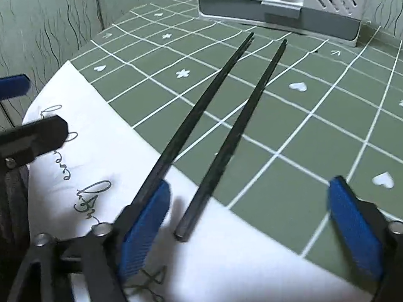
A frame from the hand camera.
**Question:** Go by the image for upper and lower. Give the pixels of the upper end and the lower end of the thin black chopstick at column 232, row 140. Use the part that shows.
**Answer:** column 286, row 40 and column 179, row 240

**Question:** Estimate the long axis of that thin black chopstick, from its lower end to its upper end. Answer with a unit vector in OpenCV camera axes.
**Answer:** x=0.45, y=-0.73, z=0.51

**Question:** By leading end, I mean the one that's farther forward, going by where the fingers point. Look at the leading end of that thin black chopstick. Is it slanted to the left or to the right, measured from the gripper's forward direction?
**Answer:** to the right

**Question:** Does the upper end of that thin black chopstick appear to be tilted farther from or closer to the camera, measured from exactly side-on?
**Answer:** farther from the camera

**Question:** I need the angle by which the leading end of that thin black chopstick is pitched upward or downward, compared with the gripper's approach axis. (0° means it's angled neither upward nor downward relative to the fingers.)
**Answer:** upward by 29 deg

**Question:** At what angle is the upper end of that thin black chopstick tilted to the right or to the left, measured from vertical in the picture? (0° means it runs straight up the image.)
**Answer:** to the right by 28 deg

